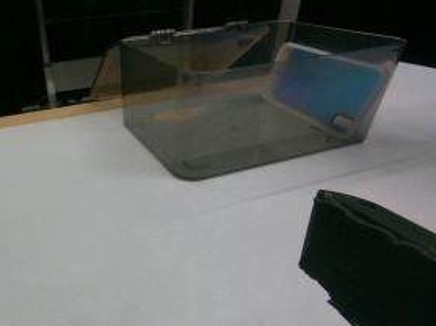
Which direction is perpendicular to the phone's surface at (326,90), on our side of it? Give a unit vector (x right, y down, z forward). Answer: [0.55, 0.47, -0.69]
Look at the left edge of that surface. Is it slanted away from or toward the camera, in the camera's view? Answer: toward
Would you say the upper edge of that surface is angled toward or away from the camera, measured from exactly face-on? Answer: toward
